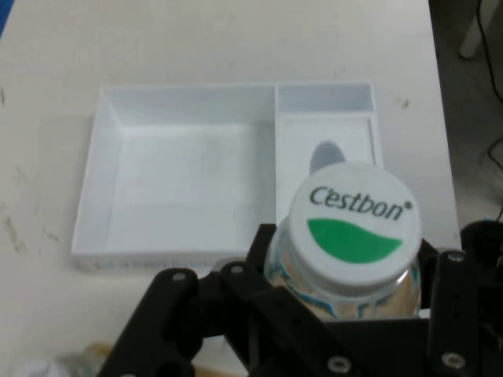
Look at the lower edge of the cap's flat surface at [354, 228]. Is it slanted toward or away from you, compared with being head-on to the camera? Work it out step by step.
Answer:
Normal (right, down, forward): [-0.06, -0.56, -0.83]
Result: Toward me.
